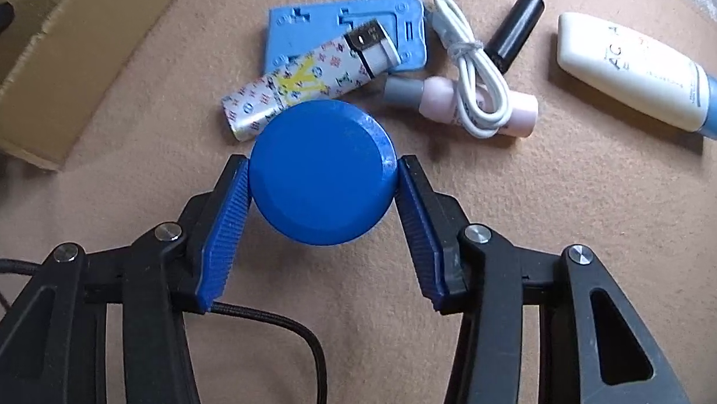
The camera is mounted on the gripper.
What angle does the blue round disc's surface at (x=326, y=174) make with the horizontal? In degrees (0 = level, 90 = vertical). 8°.
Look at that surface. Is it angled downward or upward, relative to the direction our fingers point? Up.
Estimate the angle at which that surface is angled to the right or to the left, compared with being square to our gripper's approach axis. Left by 3°.
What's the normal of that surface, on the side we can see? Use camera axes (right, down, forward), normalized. [0.07, 0.03, -1.00]
